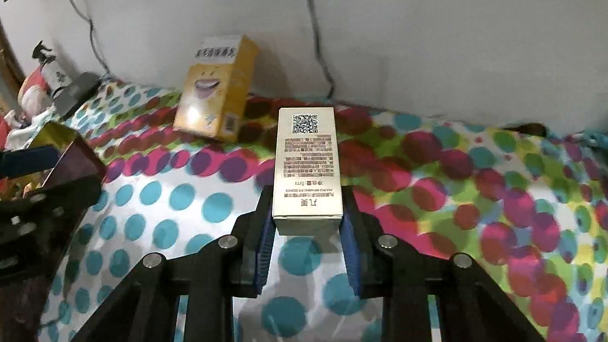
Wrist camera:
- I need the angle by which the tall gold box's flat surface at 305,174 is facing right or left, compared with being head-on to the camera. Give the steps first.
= Normal (right, down, forward): x=-0.11, y=-0.49, z=-0.86
Result: 7 deg left
